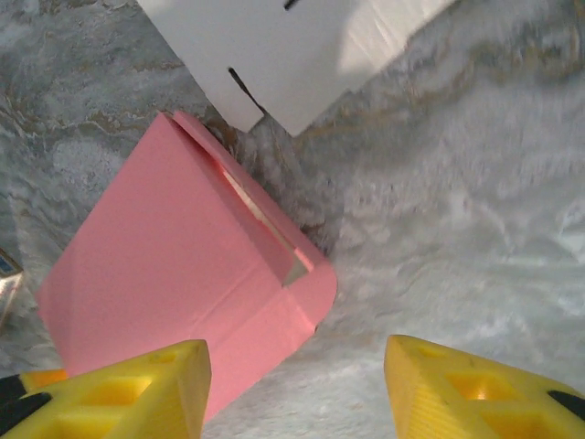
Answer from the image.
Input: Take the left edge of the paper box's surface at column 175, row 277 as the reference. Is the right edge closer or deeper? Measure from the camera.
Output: Closer
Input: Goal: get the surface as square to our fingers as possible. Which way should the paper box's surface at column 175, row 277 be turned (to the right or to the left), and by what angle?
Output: Turn it right by 28 deg
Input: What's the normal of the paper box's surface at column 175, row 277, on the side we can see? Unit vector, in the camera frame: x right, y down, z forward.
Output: x=-0.45, y=0.03, z=-0.89
